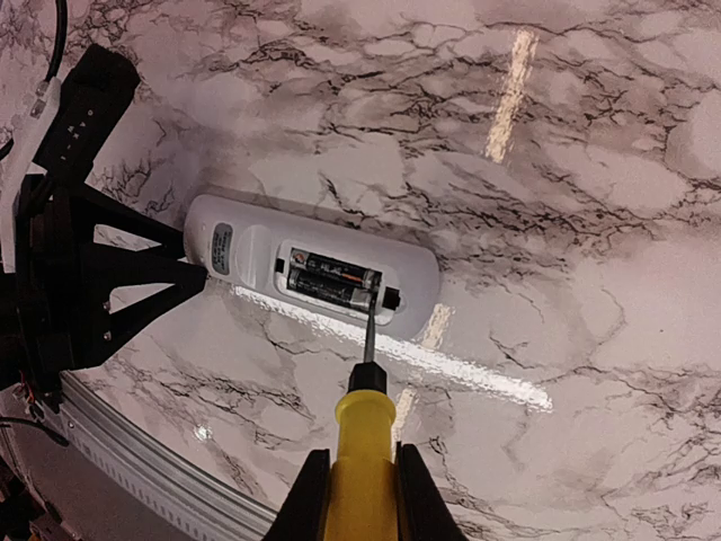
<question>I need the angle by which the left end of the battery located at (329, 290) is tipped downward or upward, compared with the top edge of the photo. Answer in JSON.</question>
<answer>{"direction": "up", "degrees": 17}</answer>
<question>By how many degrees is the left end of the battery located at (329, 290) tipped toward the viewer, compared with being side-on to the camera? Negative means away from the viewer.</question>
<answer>-18</answer>
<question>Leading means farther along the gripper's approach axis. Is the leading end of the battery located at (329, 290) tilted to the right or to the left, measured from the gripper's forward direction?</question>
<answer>Left.</answer>
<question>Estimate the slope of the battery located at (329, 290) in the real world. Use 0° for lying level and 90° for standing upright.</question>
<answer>0 degrees.</answer>
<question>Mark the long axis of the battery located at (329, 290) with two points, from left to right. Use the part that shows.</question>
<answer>(288, 277) and (370, 303)</answer>
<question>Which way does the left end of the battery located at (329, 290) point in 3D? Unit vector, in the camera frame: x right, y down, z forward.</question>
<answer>[-0.93, -0.27, 0.24]</answer>
